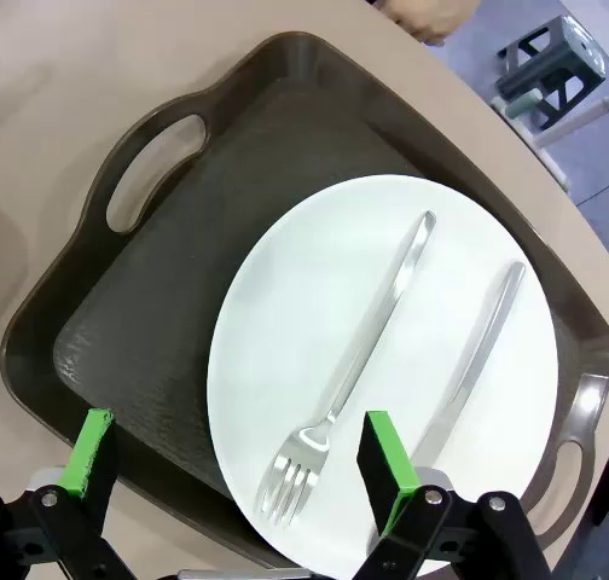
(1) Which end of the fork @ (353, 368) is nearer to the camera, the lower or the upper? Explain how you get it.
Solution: Ends: lower (266, 518); upper (428, 211)
Axis, upper to lower (right, down, forward): [-0.47, 0.84, -0.26]
Result: Lower.
